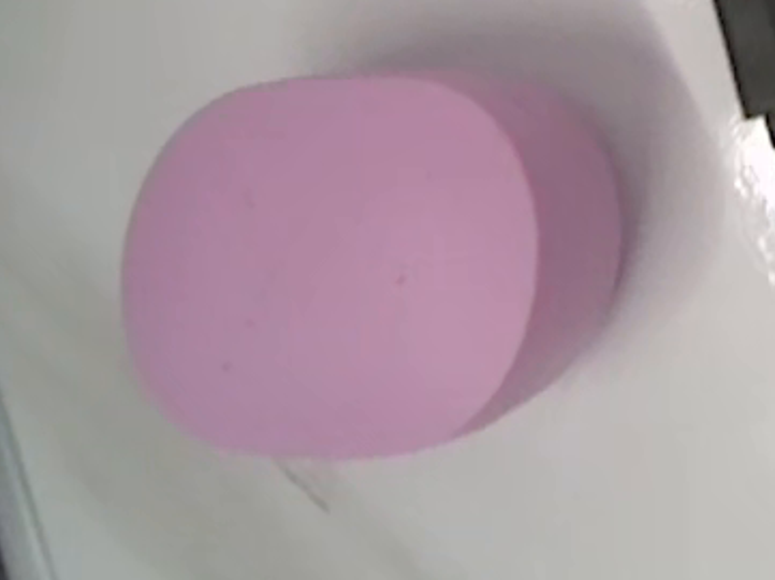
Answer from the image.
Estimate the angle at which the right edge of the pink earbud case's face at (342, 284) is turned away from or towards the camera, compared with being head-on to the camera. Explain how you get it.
Normal (right, down, forward): x=-0.58, y=0.11, z=-0.80
Result: 37° towards the camera

